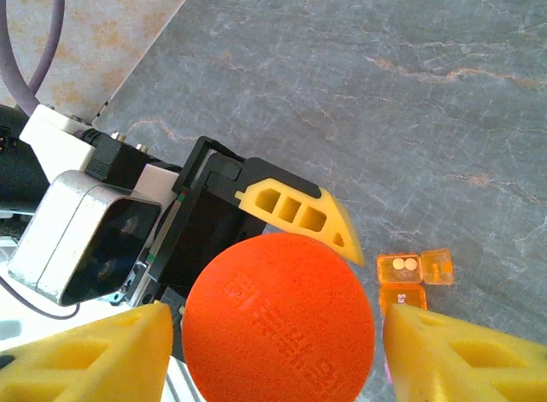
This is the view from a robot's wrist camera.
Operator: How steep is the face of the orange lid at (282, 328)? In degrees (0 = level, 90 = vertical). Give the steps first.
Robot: Normal (right, down, forward): (-0.05, -0.17, -0.98)
Up: (-0.49, -0.17, -0.85)
Result: 26°
